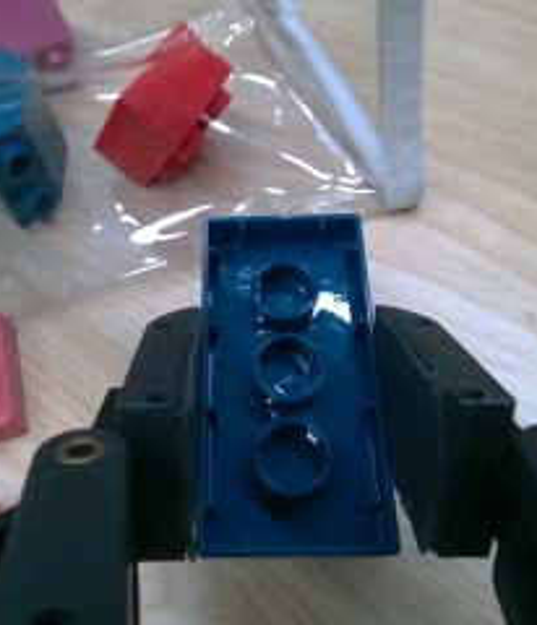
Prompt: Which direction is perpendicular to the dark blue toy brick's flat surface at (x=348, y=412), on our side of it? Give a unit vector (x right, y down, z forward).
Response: [0.00, -0.48, -0.87]

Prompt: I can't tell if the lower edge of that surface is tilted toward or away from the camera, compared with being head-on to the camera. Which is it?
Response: Toward.

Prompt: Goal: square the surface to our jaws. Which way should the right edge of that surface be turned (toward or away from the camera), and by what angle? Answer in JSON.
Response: {"turn": "away", "degrees": 3}

